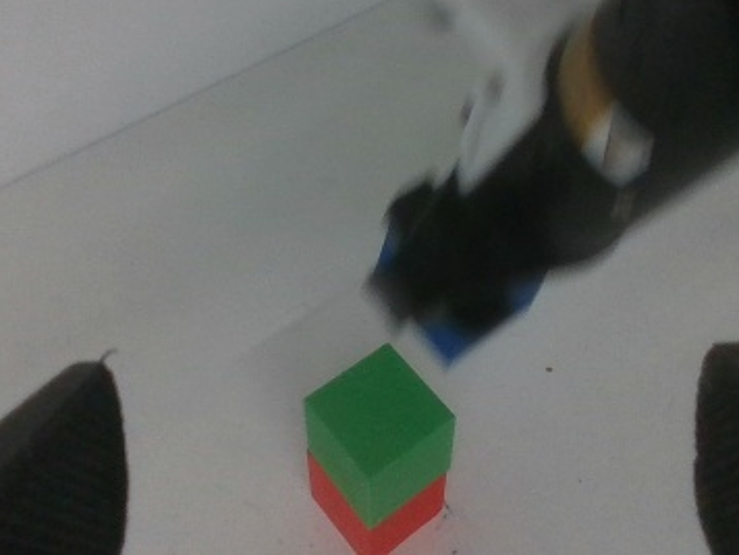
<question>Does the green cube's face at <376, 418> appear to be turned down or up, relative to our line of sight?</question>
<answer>Up.</answer>
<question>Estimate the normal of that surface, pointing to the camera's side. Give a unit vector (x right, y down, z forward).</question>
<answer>[0.03, -0.54, -0.84]</answer>
